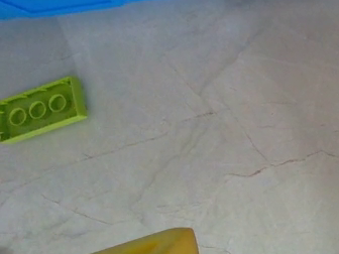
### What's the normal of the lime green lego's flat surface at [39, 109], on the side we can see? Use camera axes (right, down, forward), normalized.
[-0.45, -0.09, -0.89]

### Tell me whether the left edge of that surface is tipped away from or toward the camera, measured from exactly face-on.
Away

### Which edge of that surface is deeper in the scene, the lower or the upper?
Upper

